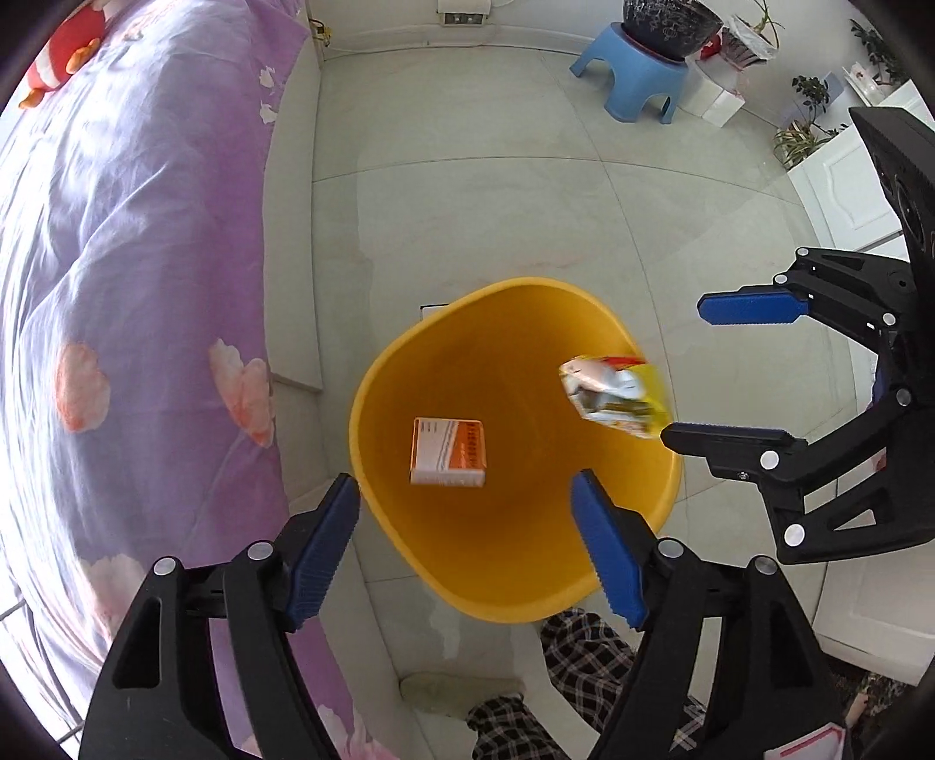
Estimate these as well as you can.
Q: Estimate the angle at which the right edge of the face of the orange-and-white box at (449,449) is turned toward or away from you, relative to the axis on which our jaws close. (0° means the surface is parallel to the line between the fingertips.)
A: Away from me by 5 deg.
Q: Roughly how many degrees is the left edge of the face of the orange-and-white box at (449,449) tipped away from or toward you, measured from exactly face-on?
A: Toward me by 6 deg.
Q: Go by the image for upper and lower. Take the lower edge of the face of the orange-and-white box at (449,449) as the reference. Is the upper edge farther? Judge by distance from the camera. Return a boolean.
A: True
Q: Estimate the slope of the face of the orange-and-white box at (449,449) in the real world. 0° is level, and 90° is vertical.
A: 45 deg.
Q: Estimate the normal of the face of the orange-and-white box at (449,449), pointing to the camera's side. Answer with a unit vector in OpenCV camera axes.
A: x=0.11, y=-0.78, z=-0.61
